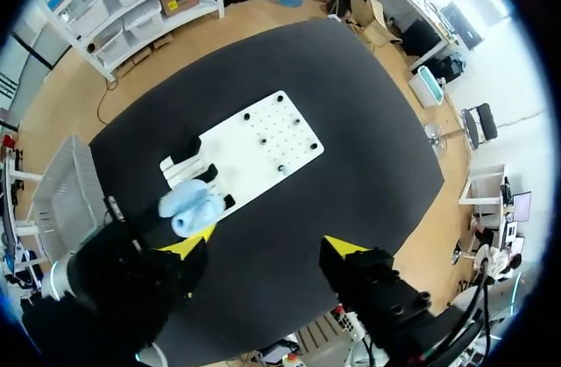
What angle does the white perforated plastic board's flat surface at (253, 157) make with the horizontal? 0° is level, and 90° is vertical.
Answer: 0 degrees
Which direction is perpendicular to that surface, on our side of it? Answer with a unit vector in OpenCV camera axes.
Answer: x=0.17, y=-0.05, z=-0.98
